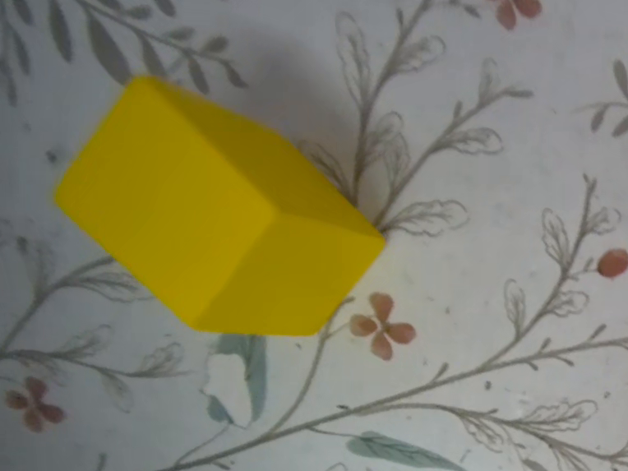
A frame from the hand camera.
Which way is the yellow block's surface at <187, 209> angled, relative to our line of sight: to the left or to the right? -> To the left
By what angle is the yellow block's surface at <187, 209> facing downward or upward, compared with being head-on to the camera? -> Upward by 9 deg
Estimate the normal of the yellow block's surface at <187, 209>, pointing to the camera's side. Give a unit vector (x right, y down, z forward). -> [-0.62, -0.11, -0.77]
